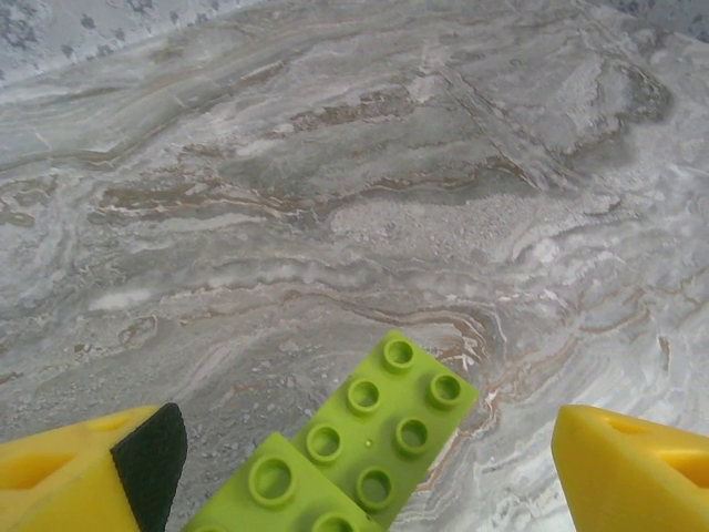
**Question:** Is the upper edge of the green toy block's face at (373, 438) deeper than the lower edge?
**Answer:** yep

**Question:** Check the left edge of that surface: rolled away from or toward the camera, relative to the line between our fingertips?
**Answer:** toward the camera

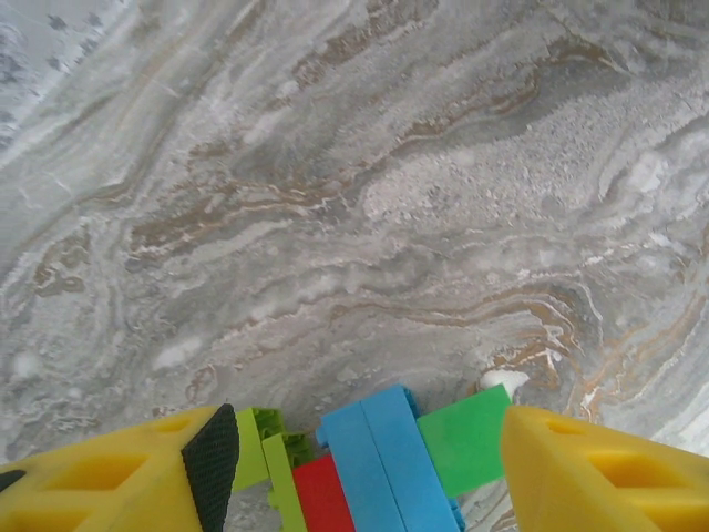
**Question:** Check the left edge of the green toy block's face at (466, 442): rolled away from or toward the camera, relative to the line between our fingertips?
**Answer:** away from the camera

